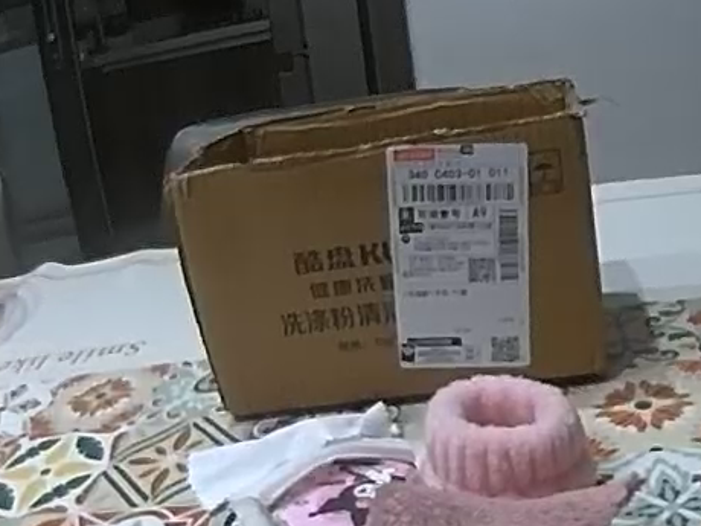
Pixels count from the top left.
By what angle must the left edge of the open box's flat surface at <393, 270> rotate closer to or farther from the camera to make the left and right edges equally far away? turn it 8 degrees closer to the camera
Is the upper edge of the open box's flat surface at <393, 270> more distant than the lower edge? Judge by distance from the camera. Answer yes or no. no
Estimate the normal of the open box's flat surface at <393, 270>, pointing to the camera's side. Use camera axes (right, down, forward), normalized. (-0.18, 0.34, -0.92)
